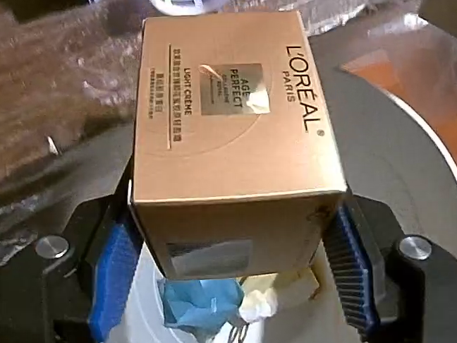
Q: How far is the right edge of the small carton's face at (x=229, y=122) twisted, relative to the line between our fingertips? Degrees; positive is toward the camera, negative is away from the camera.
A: 2
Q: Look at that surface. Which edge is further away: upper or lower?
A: Upper
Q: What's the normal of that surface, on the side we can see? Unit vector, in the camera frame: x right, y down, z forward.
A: x=-0.02, y=-0.41, z=-0.91
